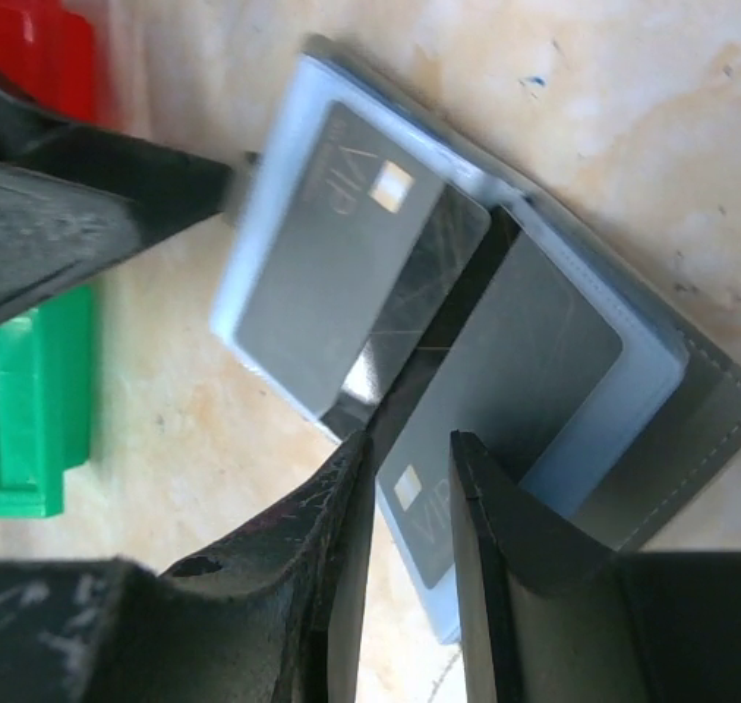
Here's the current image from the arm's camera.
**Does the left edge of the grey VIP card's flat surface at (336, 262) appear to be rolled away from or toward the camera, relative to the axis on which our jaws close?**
away from the camera

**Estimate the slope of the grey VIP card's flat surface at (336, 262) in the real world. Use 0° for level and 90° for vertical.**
12°

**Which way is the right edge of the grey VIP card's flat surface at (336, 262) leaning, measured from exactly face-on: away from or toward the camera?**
toward the camera

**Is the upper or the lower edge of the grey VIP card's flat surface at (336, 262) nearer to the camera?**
the upper edge

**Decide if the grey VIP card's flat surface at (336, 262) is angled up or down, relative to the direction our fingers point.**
up

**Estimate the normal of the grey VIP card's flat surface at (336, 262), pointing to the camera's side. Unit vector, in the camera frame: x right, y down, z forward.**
x=-0.57, y=0.28, z=-0.77

